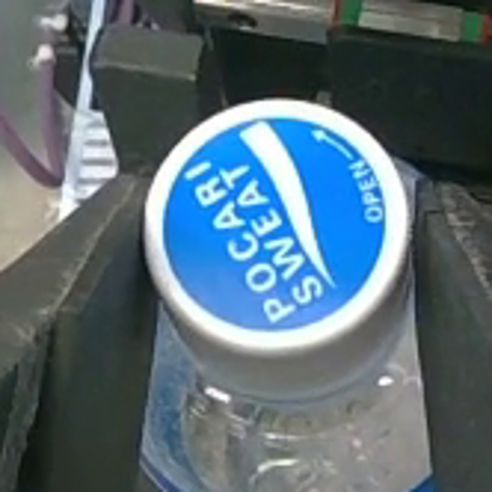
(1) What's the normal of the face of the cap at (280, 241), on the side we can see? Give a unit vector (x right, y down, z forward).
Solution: [-0.11, -0.26, -0.96]
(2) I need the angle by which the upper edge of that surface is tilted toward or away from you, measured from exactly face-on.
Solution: 15° away from me
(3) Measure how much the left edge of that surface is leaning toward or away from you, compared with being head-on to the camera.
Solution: 5° away from me
